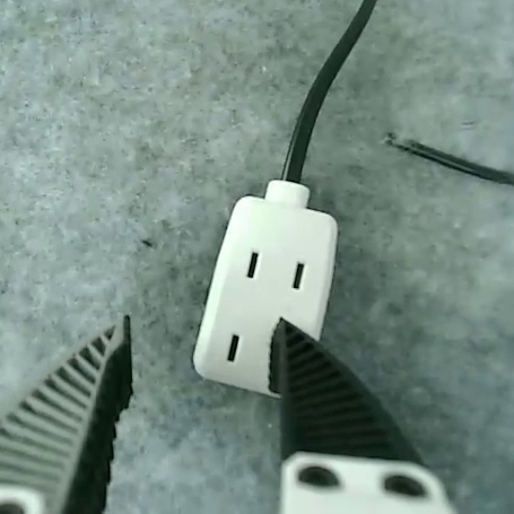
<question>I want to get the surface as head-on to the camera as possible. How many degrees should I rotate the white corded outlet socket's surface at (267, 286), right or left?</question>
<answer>Turn it 1° right</answer>
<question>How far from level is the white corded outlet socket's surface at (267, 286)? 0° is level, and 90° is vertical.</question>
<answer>7°</answer>
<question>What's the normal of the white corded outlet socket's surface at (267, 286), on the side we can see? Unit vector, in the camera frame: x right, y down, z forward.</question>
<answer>(-0.04, -0.03, -1.00)</answer>
